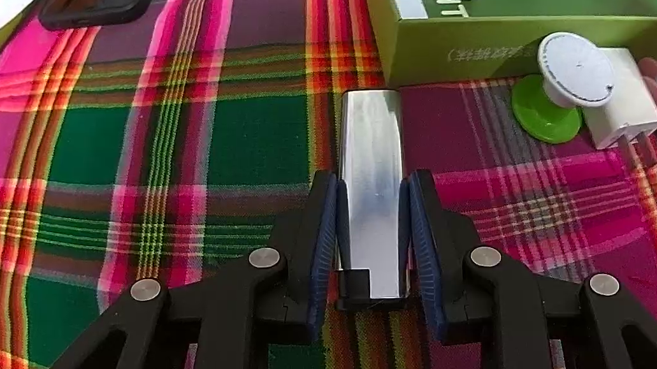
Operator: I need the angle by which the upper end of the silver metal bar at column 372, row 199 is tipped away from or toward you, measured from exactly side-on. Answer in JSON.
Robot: {"direction": "away", "degrees": 19}
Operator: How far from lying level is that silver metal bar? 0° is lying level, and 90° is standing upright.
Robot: 3°
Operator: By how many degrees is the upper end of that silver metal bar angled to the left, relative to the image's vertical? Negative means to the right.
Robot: 3
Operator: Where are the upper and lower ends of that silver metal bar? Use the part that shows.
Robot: column 367, row 89 and column 377, row 307
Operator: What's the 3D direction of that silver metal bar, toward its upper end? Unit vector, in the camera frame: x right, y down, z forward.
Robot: [0.01, -0.94, 0.34]
